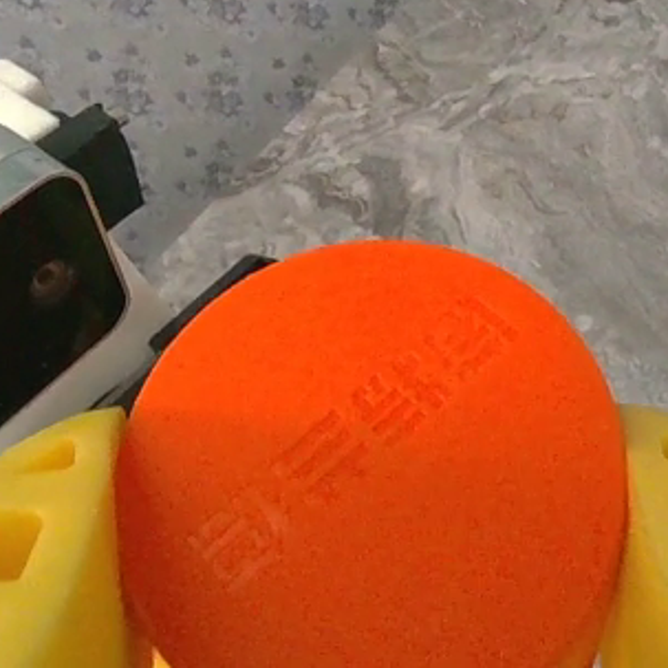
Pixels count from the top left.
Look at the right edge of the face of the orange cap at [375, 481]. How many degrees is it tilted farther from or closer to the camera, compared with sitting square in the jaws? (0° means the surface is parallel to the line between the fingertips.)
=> 2 degrees closer to the camera
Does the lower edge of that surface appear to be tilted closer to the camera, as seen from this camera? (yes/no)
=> yes
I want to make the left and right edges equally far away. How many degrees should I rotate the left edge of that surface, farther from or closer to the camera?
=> turn it 2 degrees closer to the camera
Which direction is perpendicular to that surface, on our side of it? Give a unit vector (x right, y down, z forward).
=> (-0.08, -0.54, -0.84)
